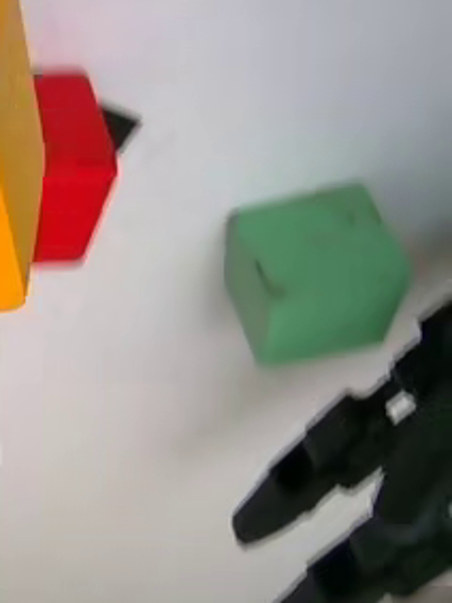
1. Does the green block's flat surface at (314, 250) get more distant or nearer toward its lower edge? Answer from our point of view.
Nearer
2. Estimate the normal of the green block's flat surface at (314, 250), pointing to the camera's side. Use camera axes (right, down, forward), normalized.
[0.05, -0.56, -0.83]
